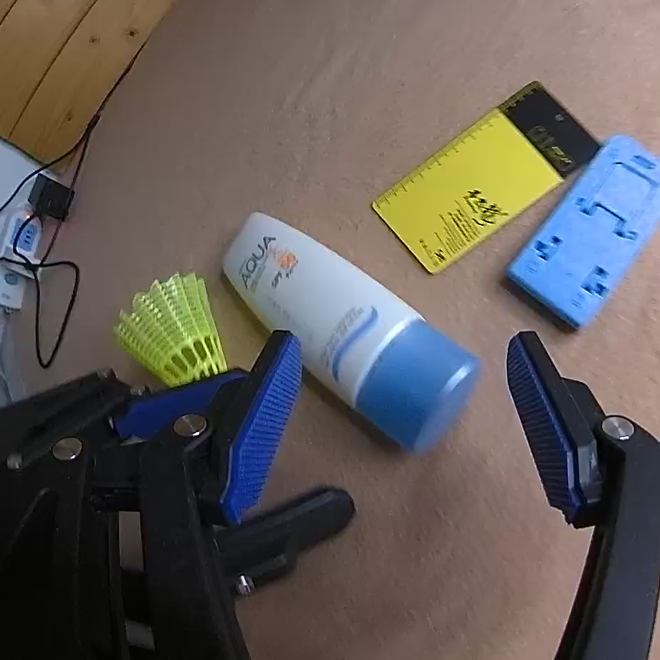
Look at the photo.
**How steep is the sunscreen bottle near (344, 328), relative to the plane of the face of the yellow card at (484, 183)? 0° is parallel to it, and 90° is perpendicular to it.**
0 degrees

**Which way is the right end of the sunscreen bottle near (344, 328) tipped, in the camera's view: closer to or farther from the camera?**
Closer

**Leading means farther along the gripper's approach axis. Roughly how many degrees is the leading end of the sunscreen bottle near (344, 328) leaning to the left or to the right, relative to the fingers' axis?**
Left by 48 degrees

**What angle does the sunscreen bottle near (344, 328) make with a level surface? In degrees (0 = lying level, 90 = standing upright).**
0 degrees

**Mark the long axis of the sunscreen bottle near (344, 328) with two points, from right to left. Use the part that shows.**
(456, 422) and (239, 226)

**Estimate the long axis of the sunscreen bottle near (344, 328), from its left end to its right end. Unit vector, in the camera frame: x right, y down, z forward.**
(0.62, 0.59, -0.52)

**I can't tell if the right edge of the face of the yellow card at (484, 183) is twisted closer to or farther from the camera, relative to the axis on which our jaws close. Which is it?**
Closer

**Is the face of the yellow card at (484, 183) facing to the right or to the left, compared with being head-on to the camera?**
Left

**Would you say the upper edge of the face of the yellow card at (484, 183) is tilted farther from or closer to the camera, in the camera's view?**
Farther

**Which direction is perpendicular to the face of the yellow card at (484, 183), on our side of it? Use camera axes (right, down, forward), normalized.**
(-0.55, -0.15, -0.82)

